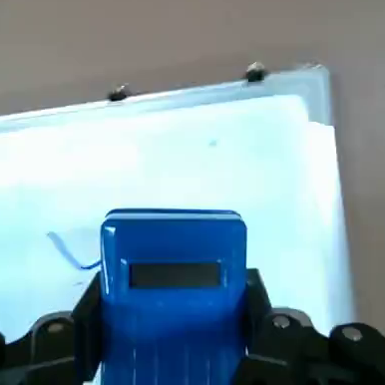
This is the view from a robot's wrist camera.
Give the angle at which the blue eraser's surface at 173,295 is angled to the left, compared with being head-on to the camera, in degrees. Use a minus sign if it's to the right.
0
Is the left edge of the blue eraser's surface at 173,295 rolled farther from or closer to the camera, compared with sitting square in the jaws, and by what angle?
Closer by 4°
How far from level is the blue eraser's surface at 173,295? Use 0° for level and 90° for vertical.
15°
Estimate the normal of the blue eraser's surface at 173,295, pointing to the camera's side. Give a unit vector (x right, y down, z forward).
x=0.04, y=0.05, z=-1.00
